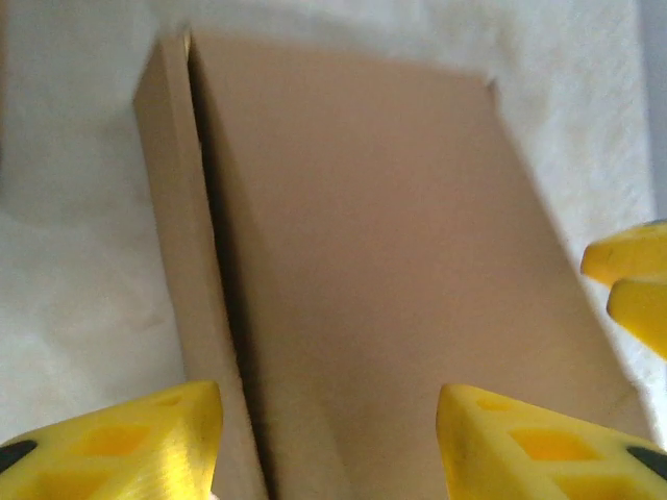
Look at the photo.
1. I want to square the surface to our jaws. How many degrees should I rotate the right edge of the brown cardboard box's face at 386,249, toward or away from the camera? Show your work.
Normal (right, down, forward): (0.53, -0.28, -0.80)
Line between the fingertips: (1.00, 0.01, 0.01)
Result: turn it toward the camera by 32 degrees
